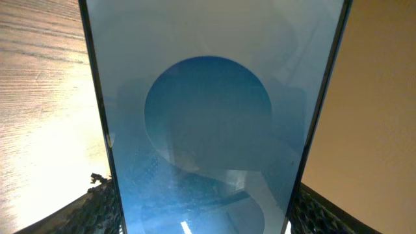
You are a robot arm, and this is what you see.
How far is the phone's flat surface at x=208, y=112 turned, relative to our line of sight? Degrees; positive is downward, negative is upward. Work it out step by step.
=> Normal (right, down, forward): x=0.03, y=0.37, z=-0.93
Result: 20
